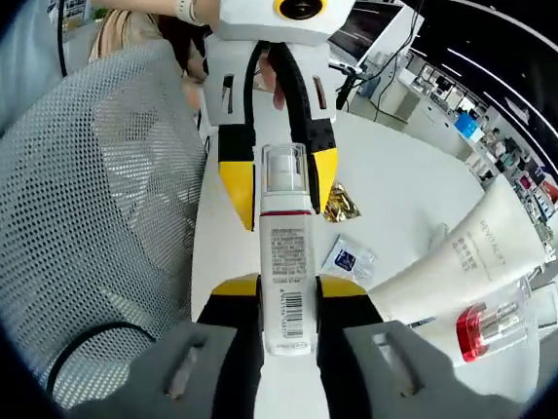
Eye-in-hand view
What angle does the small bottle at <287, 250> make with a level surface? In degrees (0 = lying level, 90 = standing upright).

27°

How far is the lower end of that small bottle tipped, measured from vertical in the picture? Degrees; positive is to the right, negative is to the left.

1

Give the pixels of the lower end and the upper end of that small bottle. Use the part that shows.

<290, 355> and <285, 143>

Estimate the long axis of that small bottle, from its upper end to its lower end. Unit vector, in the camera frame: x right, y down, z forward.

(0.01, 0.99, -0.14)

